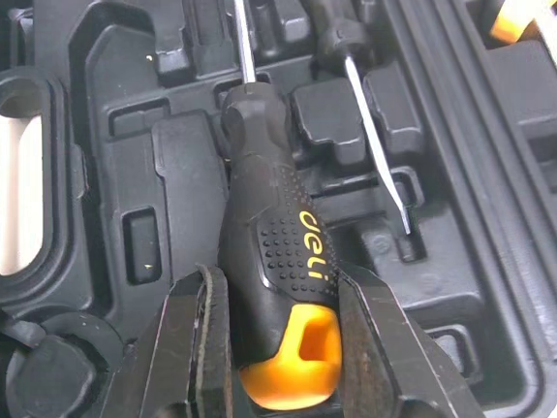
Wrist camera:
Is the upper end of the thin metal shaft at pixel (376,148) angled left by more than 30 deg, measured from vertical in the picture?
no
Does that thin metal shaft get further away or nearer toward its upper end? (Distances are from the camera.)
further away
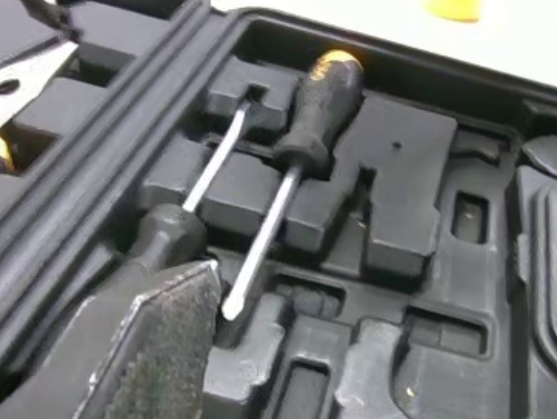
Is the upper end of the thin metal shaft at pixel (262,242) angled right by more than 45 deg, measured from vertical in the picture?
no
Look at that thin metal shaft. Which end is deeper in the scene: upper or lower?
upper
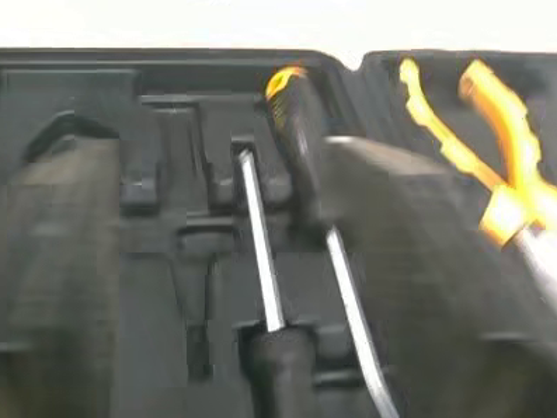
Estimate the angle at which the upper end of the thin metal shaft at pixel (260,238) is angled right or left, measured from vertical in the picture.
10 deg left
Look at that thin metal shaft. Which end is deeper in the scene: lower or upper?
upper
